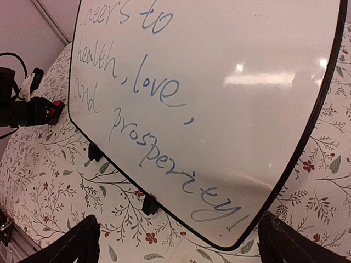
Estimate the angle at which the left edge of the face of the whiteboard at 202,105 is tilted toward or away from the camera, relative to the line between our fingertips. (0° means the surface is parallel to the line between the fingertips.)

38° away

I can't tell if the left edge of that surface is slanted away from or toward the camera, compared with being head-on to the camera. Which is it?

away

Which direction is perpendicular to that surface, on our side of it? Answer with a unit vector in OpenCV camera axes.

(-0.63, 0.19, -0.75)

